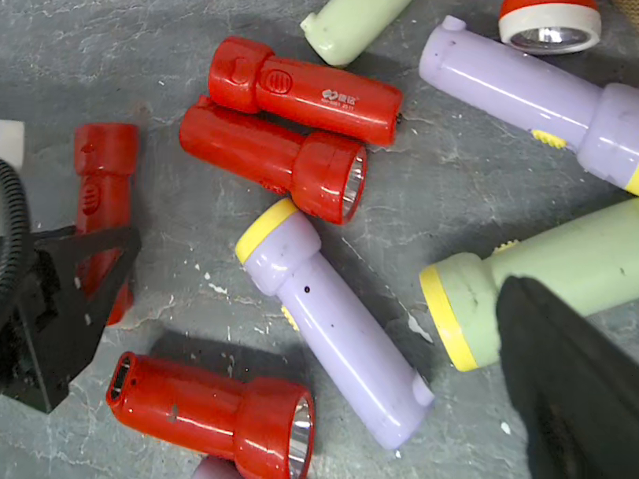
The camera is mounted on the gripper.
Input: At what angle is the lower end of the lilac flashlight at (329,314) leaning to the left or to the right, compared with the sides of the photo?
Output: To the right by 36°
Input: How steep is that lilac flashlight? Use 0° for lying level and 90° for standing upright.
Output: 6°
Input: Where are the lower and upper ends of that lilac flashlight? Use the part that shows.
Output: (415,432) and (258,218)
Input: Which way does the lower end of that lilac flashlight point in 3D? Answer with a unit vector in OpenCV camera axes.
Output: (0.66, 0.75, -0.03)
